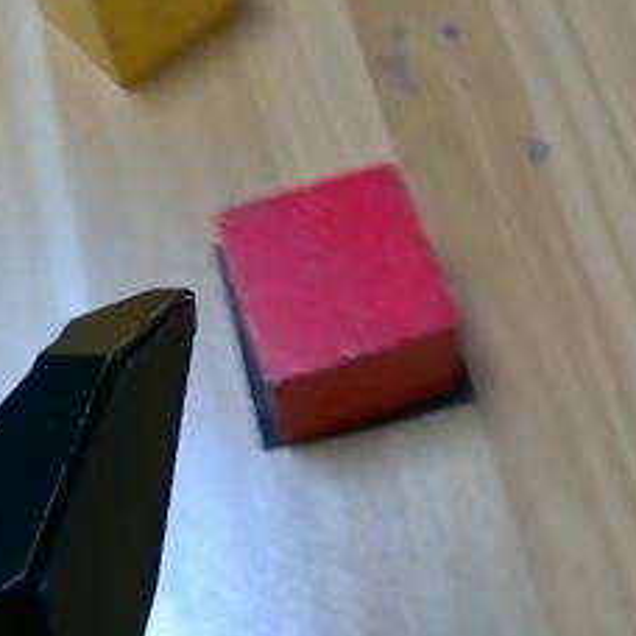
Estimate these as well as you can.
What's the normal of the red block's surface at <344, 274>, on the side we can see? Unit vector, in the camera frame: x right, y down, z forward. x=-0.06, y=-0.38, z=-0.92
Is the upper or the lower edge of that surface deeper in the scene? The upper edge.
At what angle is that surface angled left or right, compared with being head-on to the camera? Left by 2°.
